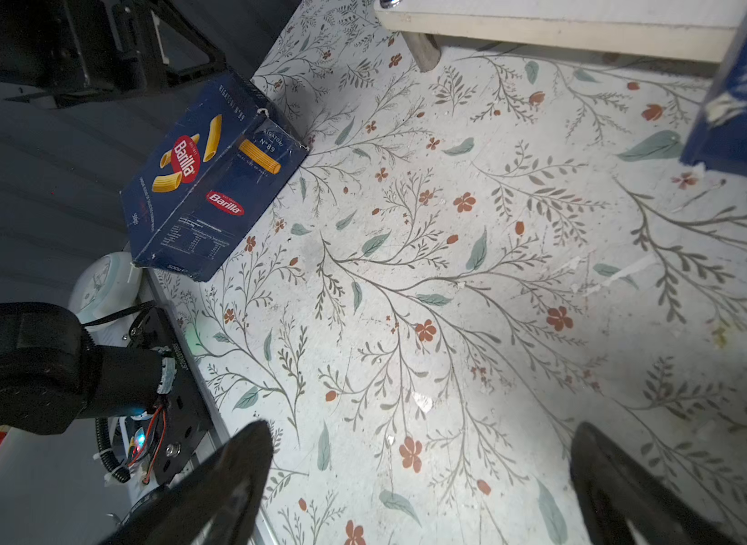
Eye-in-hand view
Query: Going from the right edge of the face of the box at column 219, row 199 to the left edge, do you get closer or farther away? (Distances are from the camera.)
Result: closer
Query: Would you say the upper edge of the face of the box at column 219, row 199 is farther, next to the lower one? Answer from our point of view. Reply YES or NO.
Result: NO
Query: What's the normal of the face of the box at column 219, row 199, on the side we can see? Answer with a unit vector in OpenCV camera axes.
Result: [0.51, 0.61, -0.61]
